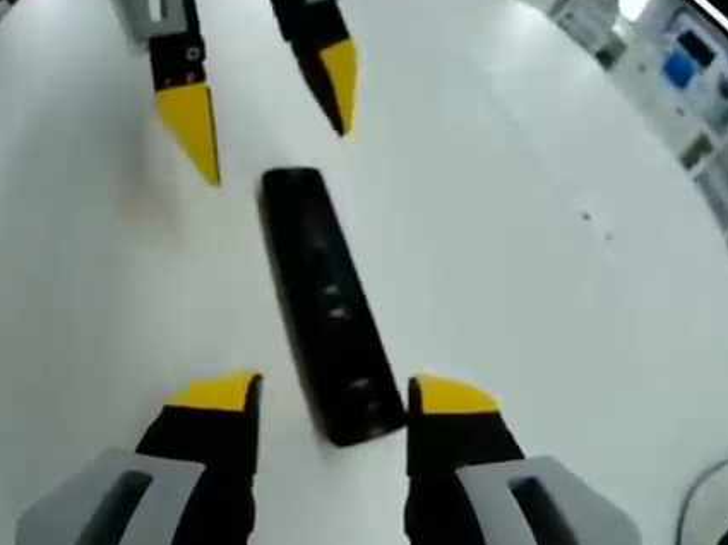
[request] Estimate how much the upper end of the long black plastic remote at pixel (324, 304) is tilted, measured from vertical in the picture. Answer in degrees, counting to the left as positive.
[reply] 17
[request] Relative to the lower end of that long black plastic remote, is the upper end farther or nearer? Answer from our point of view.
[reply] farther
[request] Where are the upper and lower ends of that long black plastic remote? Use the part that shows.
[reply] (284, 166) and (368, 439)
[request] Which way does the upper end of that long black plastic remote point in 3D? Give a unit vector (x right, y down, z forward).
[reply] [-0.32, -0.89, 0.32]
